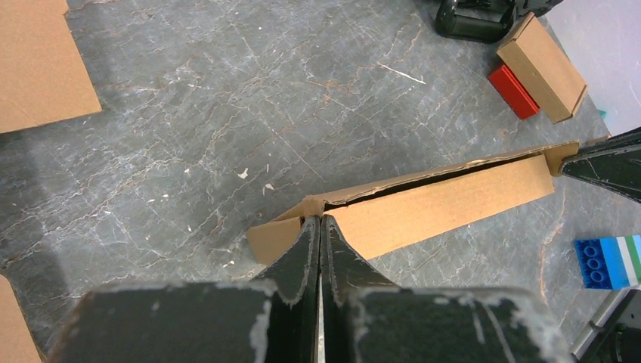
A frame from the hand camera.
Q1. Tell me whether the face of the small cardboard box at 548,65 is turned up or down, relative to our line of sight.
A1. Up.

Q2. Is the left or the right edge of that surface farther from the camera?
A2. Right.

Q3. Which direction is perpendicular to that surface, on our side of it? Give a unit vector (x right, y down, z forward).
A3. x=0.38, y=-0.24, z=-0.89

